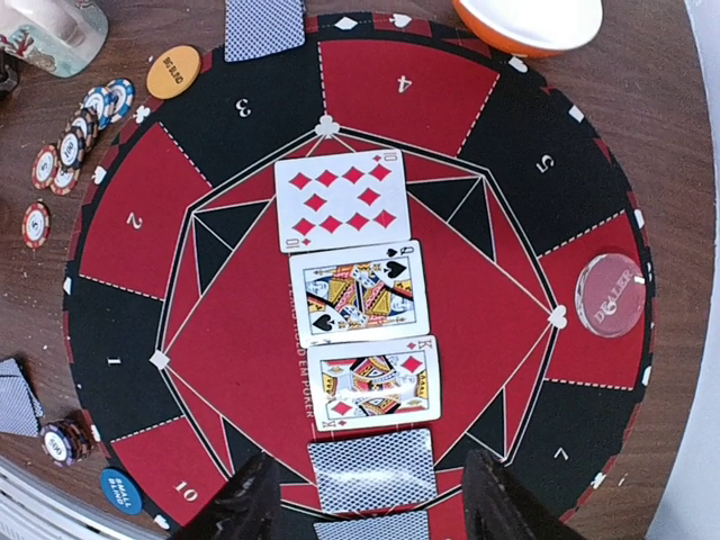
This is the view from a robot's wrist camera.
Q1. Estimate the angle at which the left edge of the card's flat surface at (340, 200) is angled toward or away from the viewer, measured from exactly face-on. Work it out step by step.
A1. Normal (right, down, forward): (-0.02, 0.02, -1.00)
Result: away by 4°

